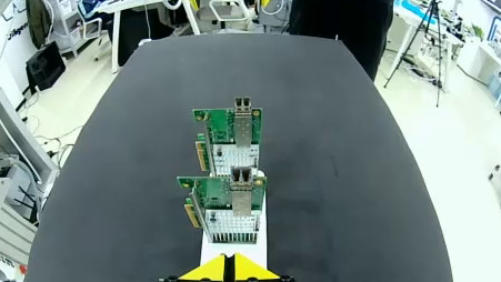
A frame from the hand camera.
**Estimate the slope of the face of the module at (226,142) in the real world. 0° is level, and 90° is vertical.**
86 degrees

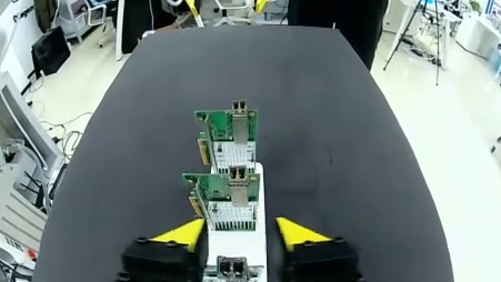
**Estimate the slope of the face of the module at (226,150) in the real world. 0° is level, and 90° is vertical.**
86 degrees

